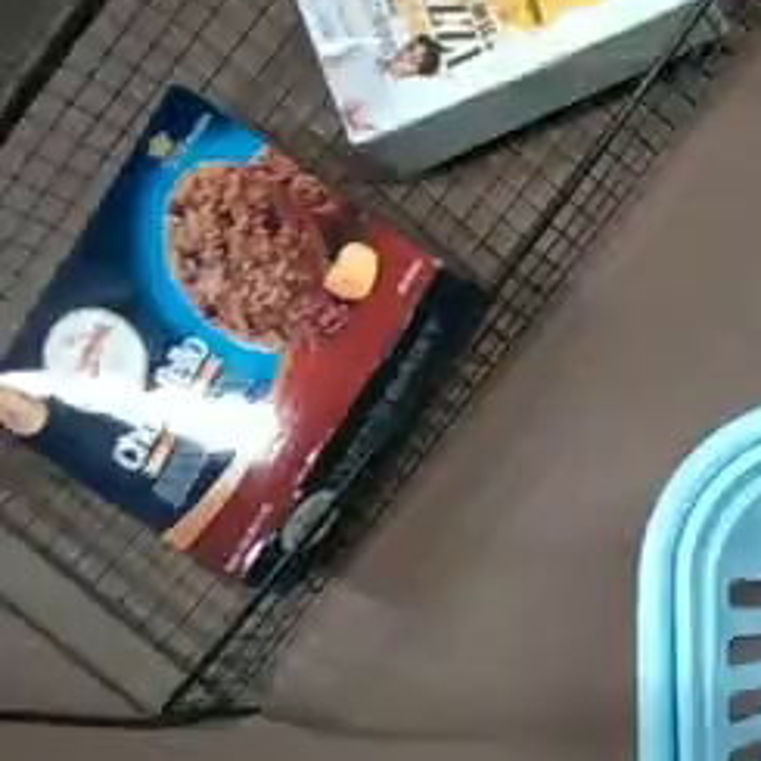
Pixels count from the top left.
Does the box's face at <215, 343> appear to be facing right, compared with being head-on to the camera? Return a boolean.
False
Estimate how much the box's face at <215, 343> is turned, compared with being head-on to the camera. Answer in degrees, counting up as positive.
12
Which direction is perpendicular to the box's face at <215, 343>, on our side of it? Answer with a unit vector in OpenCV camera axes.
(-0.46, -0.16, -0.87)
